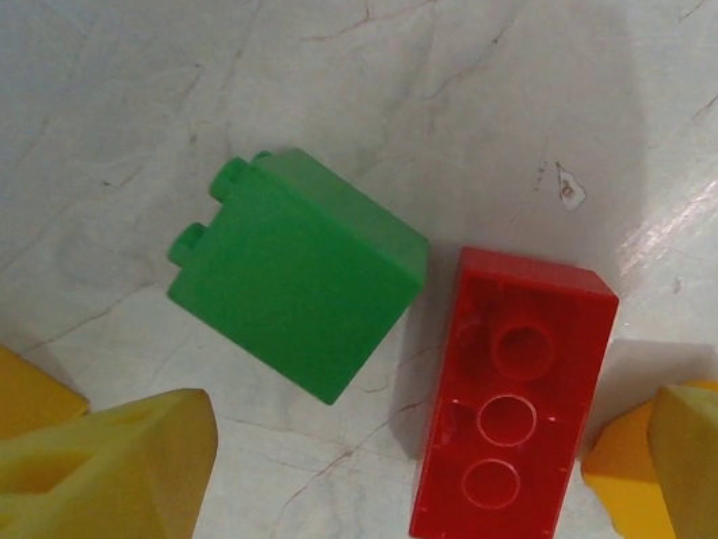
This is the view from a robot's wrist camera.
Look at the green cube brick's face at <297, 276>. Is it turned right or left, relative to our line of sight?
left
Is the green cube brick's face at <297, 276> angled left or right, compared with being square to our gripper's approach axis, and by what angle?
1° left
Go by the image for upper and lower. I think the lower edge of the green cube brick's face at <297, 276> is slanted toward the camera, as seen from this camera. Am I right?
no
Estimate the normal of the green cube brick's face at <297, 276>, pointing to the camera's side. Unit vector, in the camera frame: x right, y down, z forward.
x=-0.14, y=0.31, z=-0.94
